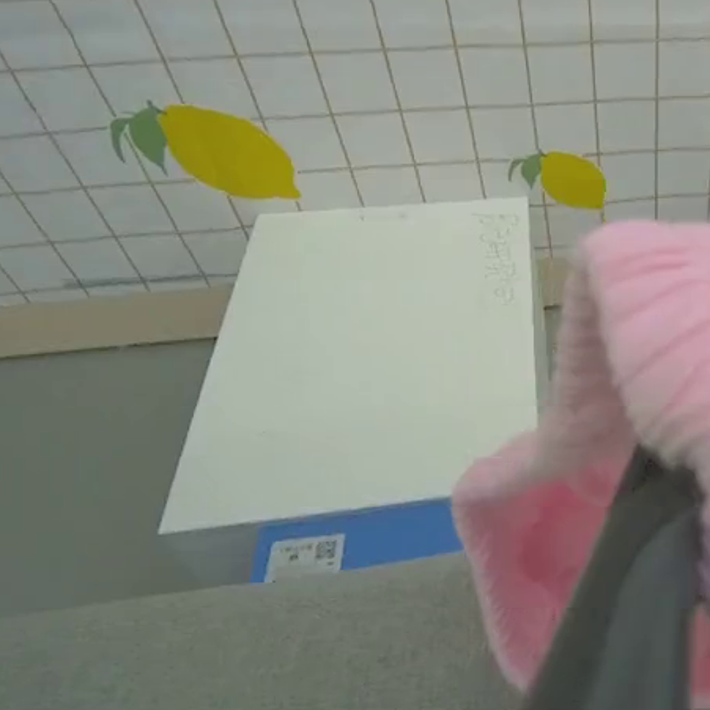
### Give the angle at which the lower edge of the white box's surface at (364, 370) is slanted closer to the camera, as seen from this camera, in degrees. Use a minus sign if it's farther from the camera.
40

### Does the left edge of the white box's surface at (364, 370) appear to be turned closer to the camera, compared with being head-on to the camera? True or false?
false

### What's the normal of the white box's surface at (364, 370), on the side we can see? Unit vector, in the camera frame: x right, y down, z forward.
(-0.25, -0.64, -0.73)

